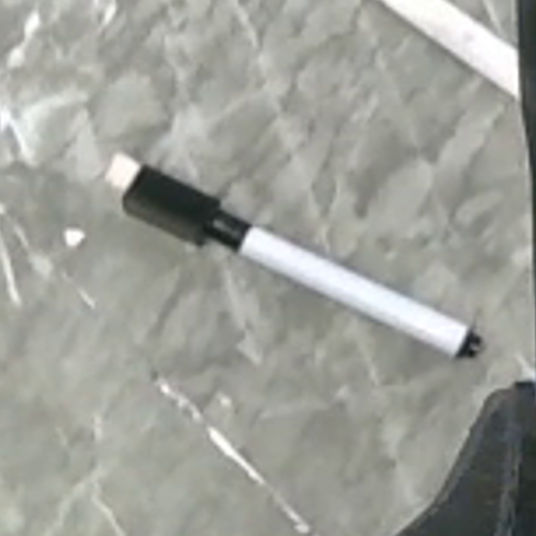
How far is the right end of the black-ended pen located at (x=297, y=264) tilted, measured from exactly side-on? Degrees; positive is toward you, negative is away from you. 4
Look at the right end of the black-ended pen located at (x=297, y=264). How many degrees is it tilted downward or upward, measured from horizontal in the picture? 25 degrees down
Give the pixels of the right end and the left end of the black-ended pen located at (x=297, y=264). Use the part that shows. (x=478, y=348) and (x=105, y=174)
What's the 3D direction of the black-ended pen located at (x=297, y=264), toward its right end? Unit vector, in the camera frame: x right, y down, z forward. (0.90, 0.43, -0.08)
